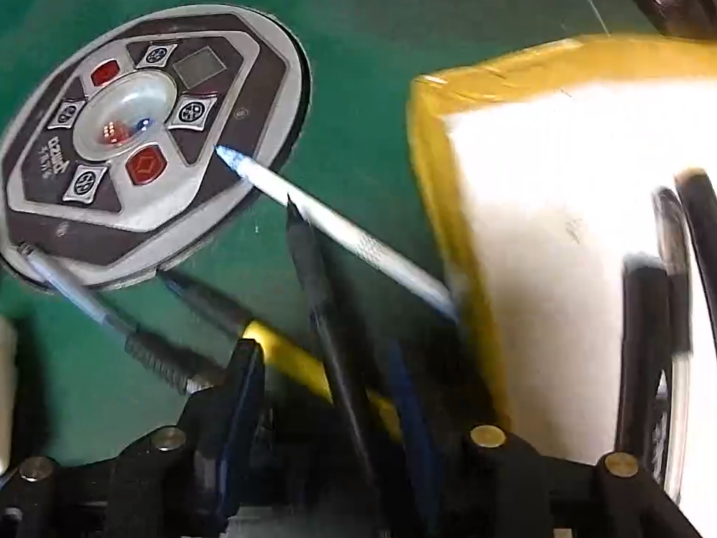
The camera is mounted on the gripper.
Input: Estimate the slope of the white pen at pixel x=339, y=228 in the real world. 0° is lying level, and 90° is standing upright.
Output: 1°
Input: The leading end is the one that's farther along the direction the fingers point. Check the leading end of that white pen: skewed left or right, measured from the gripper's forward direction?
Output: left
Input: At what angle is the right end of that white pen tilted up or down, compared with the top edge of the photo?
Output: 34° down
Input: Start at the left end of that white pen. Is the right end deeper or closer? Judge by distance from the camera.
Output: closer
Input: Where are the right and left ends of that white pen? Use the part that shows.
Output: x=461, y=311 and x=216, y=147
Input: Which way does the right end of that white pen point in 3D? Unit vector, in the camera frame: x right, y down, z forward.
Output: x=0.79, y=0.55, z=-0.27
